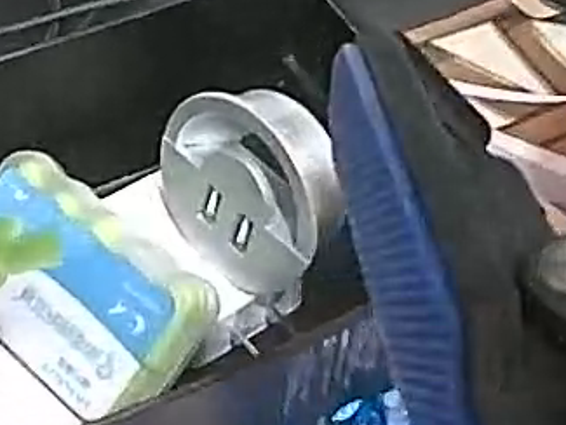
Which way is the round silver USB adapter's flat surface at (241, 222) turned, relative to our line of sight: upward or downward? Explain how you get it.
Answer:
Normal (right, down, forward): x=-0.63, y=0.46, z=-0.63
Result: Down.
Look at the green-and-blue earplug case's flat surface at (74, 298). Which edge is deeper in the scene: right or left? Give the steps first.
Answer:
Normal (right, down, forward): x=-0.37, y=-0.18, z=-0.91
Result: Left.
